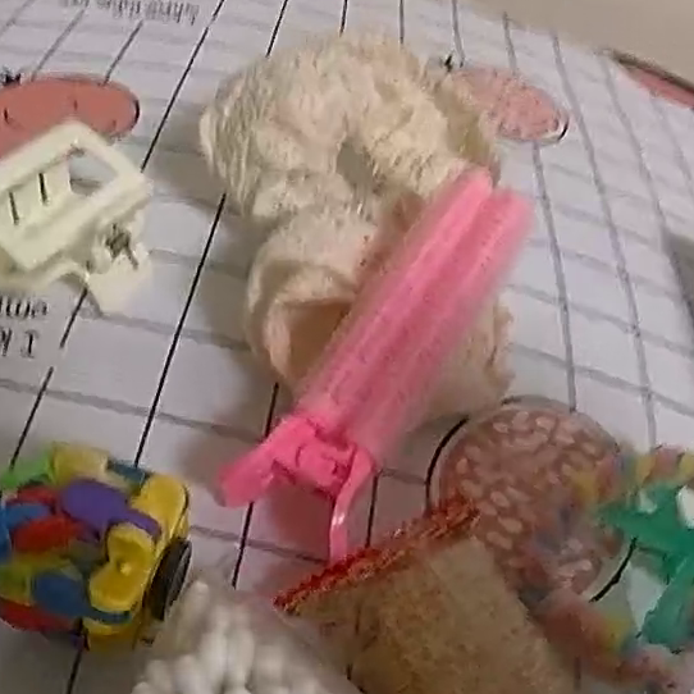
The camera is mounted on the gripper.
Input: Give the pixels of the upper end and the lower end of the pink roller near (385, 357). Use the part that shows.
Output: (504, 186) and (263, 530)
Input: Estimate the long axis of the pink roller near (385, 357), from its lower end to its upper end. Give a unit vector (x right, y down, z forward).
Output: (0.54, -0.74, 0.40)
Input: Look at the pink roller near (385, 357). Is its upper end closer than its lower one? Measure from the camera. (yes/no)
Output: No.
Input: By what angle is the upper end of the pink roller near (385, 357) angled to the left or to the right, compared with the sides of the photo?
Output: 35 degrees right.
